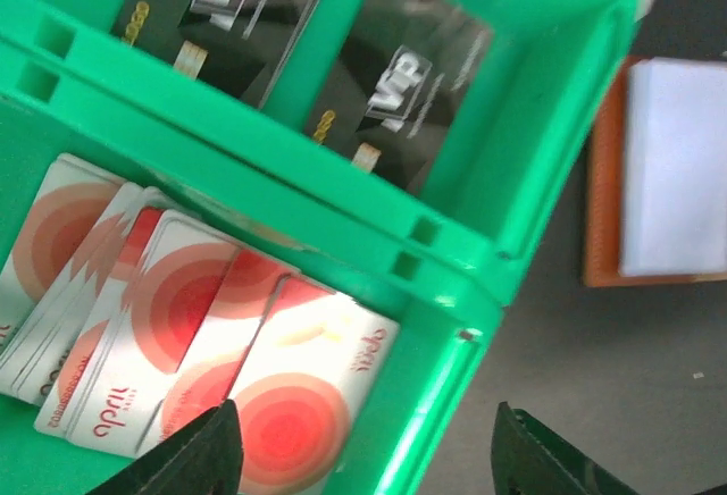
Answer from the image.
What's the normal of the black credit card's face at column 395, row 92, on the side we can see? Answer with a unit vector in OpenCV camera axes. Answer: [0.22, 0.03, -0.98]
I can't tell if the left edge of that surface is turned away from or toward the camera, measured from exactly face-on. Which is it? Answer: toward
